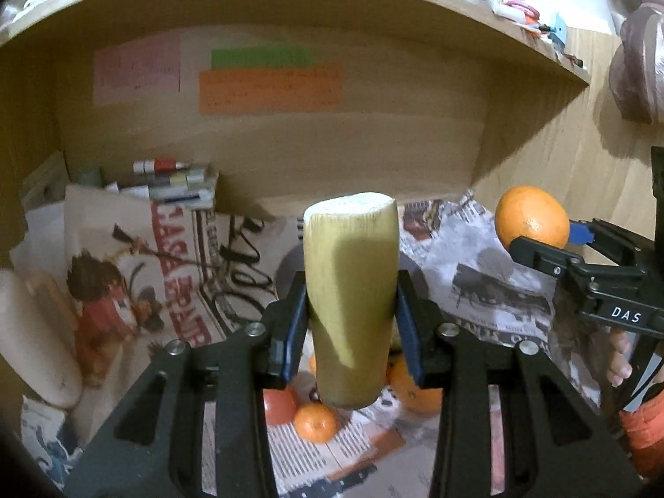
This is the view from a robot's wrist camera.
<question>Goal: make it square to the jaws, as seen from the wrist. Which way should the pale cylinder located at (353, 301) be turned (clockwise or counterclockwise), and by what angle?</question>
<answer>Turn it 1 deg clockwise</answer>
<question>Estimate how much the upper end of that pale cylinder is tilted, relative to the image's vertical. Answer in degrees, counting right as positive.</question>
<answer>-1</answer>
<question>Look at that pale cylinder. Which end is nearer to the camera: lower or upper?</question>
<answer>The upper end</answer>
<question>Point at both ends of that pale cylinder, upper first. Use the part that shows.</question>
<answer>(352, 193) and (354, 408)</answer>
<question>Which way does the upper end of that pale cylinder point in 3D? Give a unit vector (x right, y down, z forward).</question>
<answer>(-0.03, -0.96, -0.28)</answer>
